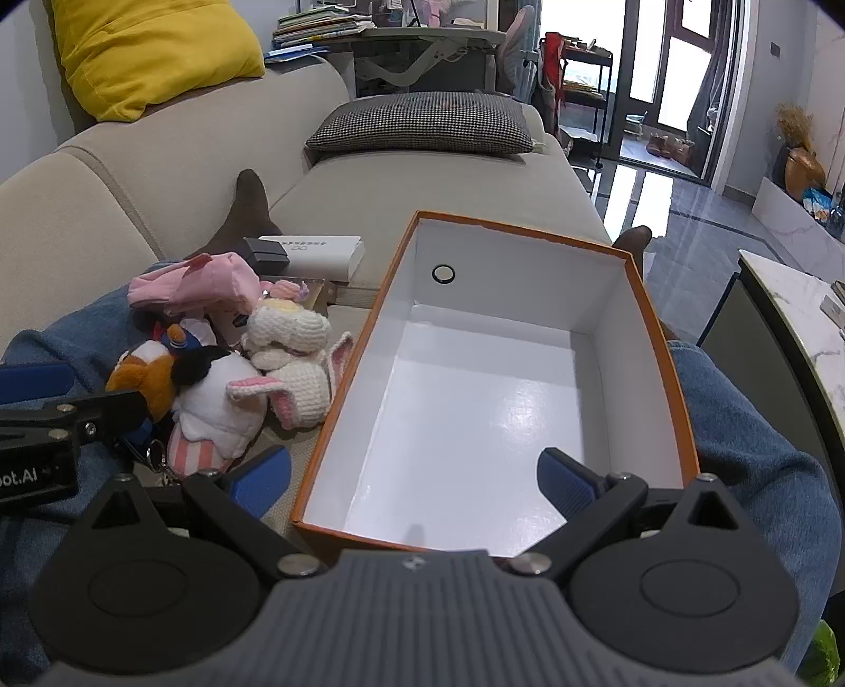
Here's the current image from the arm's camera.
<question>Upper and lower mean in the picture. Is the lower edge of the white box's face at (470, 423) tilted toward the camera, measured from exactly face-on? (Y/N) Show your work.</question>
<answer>Normal (right, down, forward): (0.03, -0.69, -0.72)
Result: Y</answer>
